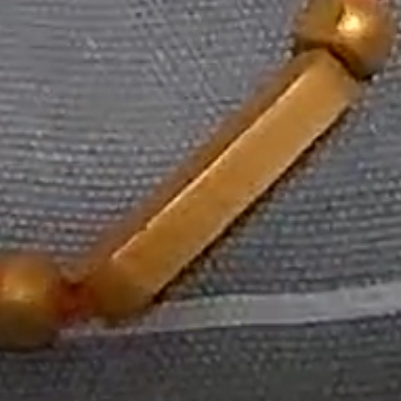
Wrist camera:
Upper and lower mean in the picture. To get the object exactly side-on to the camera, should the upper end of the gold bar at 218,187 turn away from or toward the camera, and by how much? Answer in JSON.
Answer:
{"turn": "toward", "degrees": 9}
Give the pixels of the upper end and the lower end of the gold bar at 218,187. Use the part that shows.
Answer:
341,60 and 91,310
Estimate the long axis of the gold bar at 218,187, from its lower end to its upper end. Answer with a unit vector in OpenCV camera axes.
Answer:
[0.69, -0.71, 0.15]
